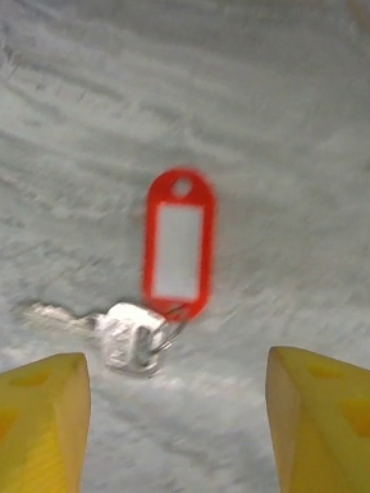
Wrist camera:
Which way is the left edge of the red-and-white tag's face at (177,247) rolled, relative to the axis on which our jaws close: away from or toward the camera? Away from the camera.
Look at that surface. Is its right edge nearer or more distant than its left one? Nearer.
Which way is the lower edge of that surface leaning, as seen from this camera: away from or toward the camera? Away from the camera.
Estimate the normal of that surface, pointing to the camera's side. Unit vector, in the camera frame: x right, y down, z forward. (-0.15, 0.17, -0.97)
